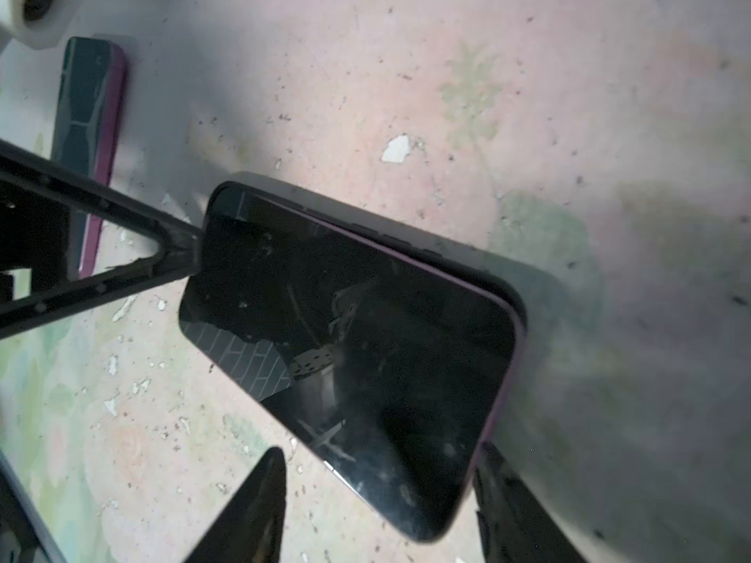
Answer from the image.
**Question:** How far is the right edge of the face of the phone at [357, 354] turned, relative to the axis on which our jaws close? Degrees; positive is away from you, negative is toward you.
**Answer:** -30

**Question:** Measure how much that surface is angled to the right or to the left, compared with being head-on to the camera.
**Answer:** 32 degrees to the left

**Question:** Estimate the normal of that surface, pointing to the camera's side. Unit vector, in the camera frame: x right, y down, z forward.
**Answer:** (-0.49, 0.02, -0.87)

